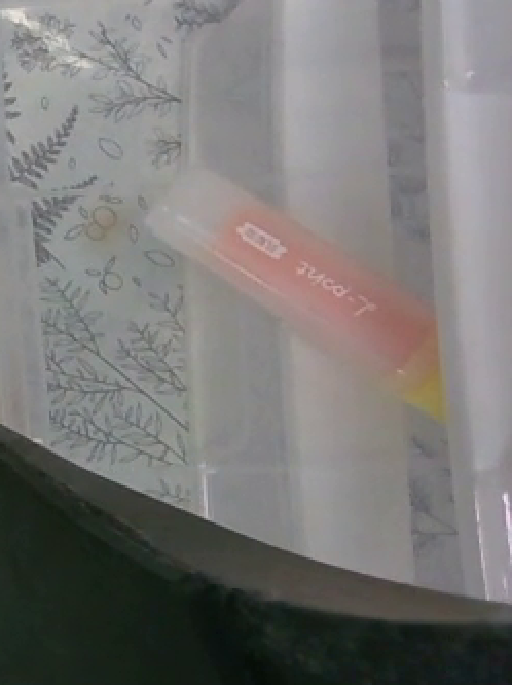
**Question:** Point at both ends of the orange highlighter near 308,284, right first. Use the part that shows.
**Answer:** 471,393 and 169,189

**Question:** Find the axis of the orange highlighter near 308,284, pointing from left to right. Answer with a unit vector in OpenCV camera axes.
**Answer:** x=0.74, y=0.61, z=0.28

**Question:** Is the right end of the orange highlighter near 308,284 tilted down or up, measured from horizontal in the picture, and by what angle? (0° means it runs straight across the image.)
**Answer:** Down by 34°.

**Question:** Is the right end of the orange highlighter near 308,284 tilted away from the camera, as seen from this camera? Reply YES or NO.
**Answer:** YES

